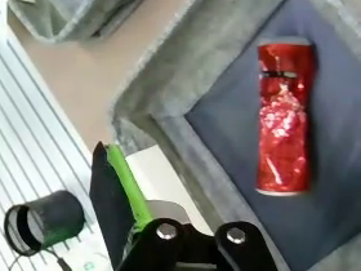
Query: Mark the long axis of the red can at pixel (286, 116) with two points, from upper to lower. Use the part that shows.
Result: (285, 37) and (281, 195)
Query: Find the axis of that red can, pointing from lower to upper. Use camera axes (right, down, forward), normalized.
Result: x=0.02, y=-1.00, z=-0.09
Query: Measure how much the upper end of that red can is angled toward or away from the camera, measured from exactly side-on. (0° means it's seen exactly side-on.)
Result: 3° toward the camera
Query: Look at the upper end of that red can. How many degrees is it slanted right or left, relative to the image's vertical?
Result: 1° right
